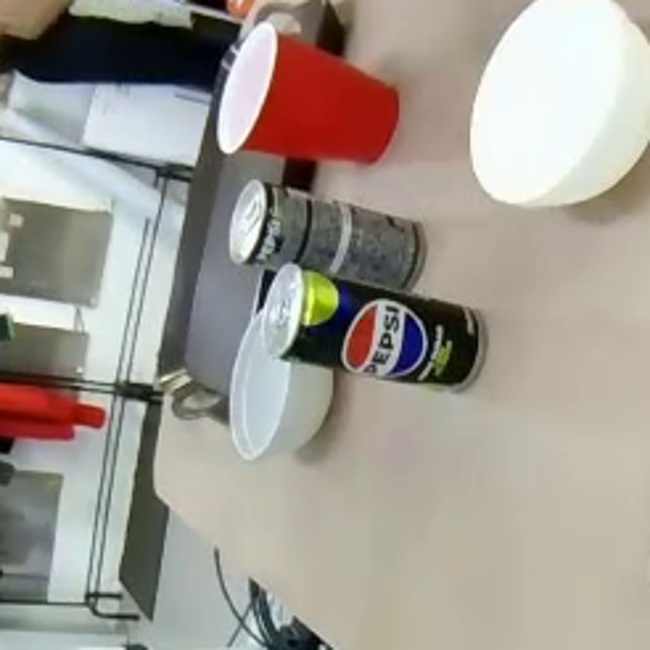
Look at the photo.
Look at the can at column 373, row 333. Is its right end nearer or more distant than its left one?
More distant.
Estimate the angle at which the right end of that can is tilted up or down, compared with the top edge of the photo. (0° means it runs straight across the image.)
12 deg down.
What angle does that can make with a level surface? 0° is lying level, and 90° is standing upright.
87 deg.
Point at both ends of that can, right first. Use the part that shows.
column 483, row 357 and column 262, row 310
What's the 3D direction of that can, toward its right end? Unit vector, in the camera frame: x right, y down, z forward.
x=0.91, y=0.19, z=0.37
